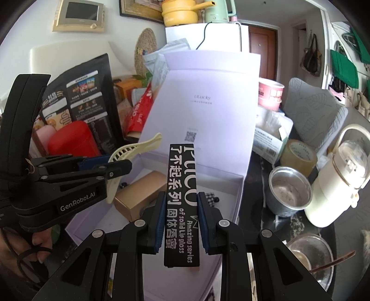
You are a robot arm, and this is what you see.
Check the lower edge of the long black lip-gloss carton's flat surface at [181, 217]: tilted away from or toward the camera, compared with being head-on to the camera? Toward the camera
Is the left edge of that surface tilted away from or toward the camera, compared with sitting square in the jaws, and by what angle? Away from the camera by 1 deg
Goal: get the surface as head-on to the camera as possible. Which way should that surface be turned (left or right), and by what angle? Turn it right by 1 deg
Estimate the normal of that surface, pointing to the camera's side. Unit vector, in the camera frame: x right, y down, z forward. (0.00, -0.71, -0.71)
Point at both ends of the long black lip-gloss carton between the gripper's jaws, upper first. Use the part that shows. [182, 143] and [181, 267]
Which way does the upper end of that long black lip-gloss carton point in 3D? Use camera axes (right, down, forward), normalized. (-0.01, -0.71, 0.71)
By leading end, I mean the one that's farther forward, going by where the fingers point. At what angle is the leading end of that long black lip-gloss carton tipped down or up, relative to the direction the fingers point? Up by 33 deg
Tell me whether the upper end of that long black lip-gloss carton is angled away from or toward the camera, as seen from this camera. Away from the camera
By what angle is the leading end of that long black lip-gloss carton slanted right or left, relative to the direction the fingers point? 0 deg
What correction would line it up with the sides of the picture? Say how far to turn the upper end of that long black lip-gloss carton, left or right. 0 deg
